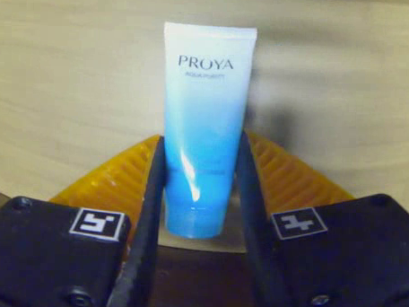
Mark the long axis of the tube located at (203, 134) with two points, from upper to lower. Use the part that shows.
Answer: (217, 25) and (189, 238)
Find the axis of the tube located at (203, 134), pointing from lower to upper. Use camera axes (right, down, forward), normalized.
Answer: (0.10, -0.90, -0.42)
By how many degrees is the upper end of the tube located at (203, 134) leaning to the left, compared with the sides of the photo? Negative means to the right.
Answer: -7
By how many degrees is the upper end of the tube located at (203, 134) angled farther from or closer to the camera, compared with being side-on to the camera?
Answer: 25 degrees closer to the camera
